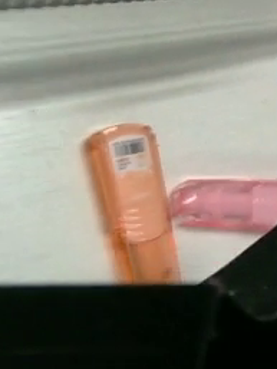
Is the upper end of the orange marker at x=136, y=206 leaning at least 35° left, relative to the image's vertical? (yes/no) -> no
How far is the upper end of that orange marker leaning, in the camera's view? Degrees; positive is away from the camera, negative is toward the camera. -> -6
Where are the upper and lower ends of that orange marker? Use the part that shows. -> x=116, y=125 and x=156, y=289
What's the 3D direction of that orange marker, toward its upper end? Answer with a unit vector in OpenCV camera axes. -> [-0.23, -0.97, -0.06]
